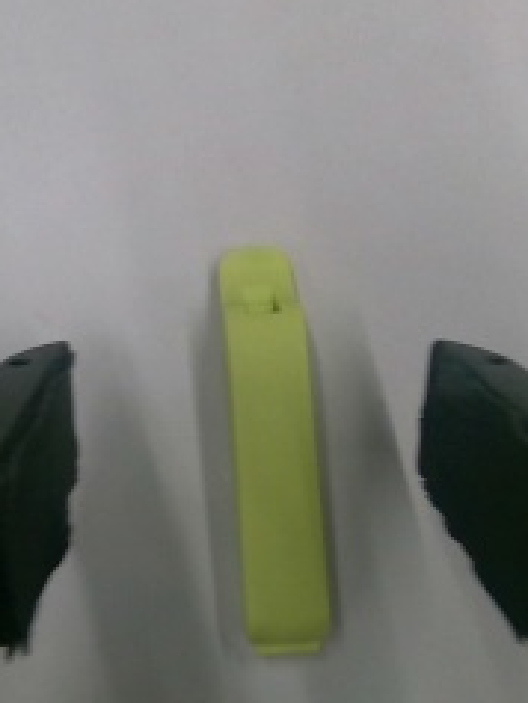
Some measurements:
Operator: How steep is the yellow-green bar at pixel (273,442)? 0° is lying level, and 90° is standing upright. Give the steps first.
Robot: Ends: upper (255,248); lower (292,653)
Axis, lower to upper (right, down, forward): [-0.09, -0.99, 0.09]
Up: [0.11, -0.13, -0.98]
Result: 2 degrees
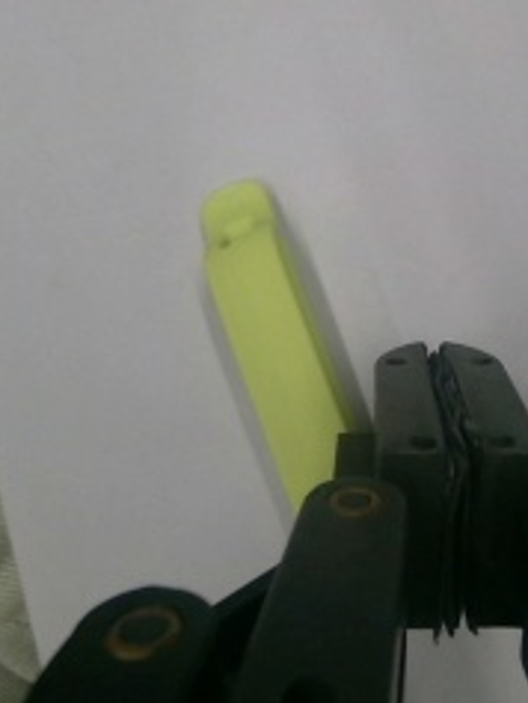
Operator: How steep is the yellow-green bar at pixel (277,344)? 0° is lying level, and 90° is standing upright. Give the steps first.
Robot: Ends: lower (328,497); upper (225,186)
Axis, upper to lower (right, down, forward): [0.30, 0.94, -0.13]
Up: [-0.26, -0.10, -0.96]
Result: 3 degrees
